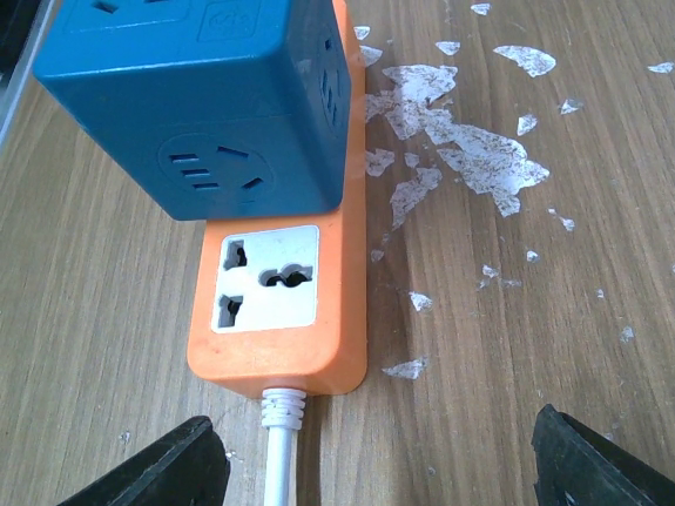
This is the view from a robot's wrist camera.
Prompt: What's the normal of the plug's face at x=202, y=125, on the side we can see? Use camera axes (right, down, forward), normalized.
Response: (-0.05, 0.87, -0.48)

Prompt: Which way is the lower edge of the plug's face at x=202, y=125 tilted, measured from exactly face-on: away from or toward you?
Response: away

